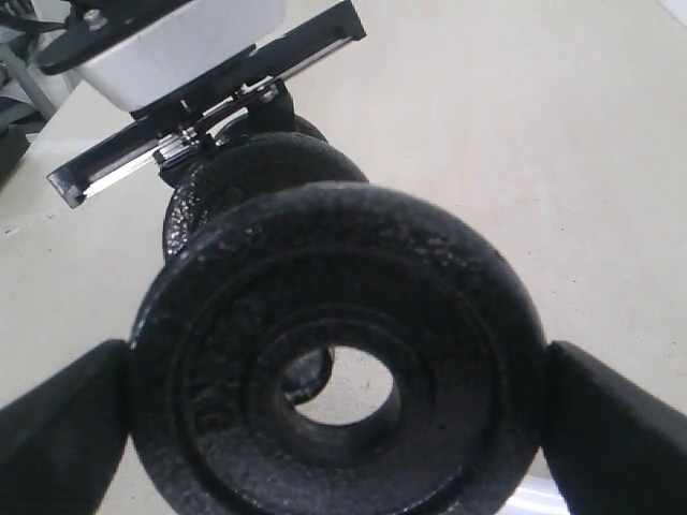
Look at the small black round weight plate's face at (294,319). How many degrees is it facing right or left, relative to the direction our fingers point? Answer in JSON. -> {"direction": "left", "degrees": 1}
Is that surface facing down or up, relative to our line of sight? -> down
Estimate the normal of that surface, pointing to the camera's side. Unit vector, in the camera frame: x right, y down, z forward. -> [0.00, 0.25, -0.97]
